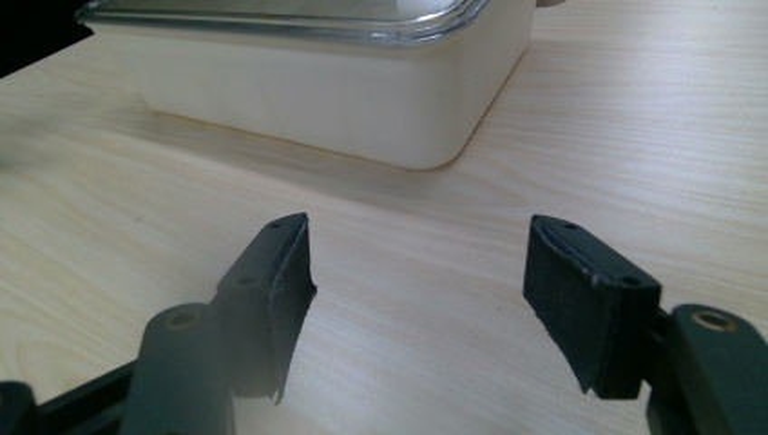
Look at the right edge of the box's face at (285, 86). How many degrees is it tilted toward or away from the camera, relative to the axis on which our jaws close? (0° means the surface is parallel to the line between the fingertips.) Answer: Toward by 28 degrees
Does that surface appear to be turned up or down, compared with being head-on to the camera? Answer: Down
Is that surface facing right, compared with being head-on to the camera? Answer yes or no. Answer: No
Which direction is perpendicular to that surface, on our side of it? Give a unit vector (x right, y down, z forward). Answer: (-0.47, 0.73, -0.49)
